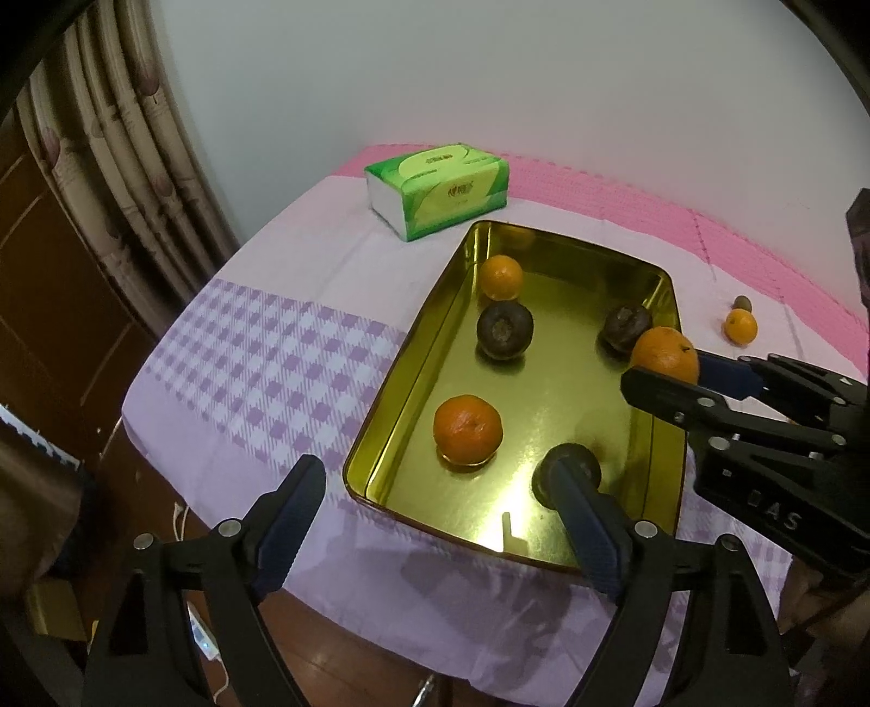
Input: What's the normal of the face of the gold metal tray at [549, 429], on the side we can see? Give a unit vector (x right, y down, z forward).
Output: x=-0.06, y=-0.57, z=-0.82
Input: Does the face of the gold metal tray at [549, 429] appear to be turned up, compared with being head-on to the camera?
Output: Yes.
